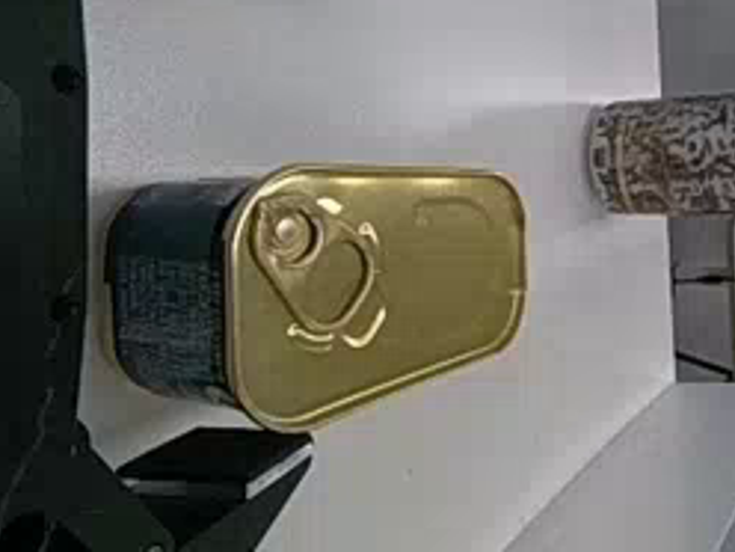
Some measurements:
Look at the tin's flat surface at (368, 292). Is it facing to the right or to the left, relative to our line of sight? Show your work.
Normal (right, down, forward): [0.68, 0.06, -0.73]
Result: To the right.
